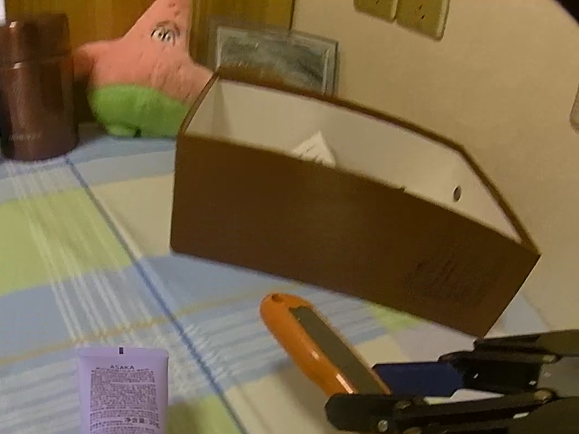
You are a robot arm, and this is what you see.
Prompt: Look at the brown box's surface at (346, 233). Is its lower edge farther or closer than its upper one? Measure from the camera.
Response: Farther

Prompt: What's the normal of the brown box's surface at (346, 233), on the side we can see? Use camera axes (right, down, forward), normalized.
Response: [-0.02, 0.54, -0.84]

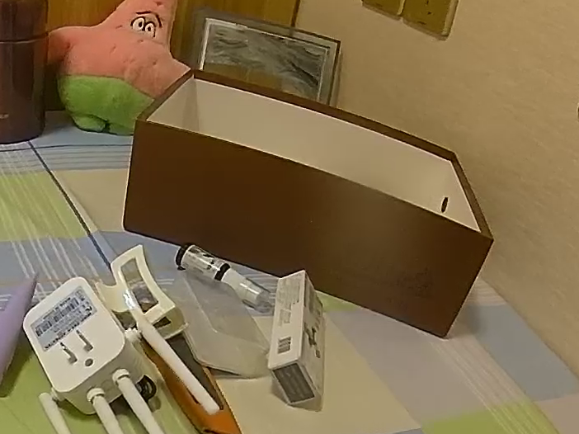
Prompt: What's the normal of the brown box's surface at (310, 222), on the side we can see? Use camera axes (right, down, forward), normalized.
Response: [-0.10, 0.42, -0.90]

